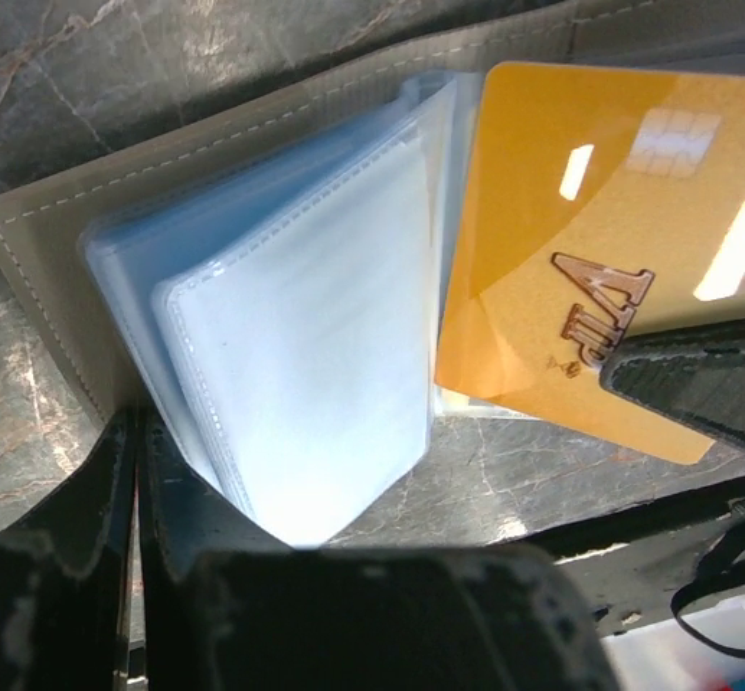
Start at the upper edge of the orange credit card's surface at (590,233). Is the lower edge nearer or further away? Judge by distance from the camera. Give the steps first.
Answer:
Normal (right, down, forward): x=-0.32, y=0.64, z=-0.69
Result: Further away
